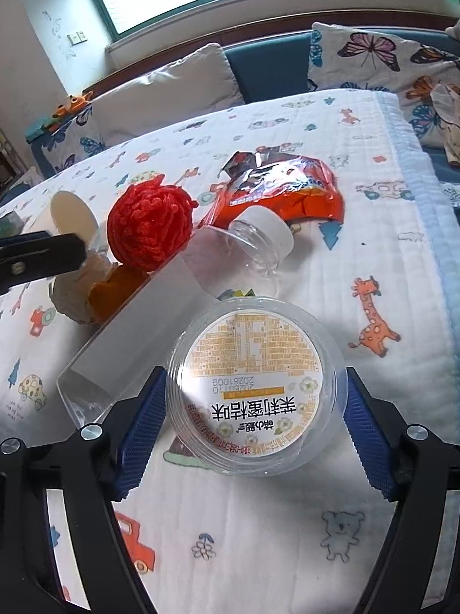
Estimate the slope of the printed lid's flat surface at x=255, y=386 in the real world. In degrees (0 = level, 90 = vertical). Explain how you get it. Normal (right, down, forward): [-0.14, -0.27, -0.95]
Up: [-0.32, -0.54, -0.78]
Result: 21 degrees
